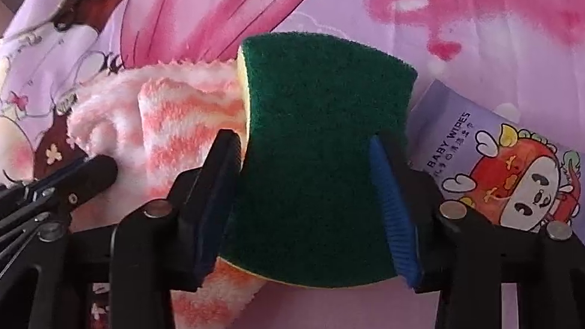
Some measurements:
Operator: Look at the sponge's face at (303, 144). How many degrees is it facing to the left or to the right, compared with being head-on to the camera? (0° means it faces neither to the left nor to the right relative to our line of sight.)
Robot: 4 deg to the right
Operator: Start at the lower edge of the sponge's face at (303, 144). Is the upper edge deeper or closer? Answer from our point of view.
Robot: deeper
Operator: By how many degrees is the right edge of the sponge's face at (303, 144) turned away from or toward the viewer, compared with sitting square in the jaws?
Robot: 3 deg away from the viewer
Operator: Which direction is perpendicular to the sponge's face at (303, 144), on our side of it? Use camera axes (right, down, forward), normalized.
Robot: [0.03, -0.51, -0.86]
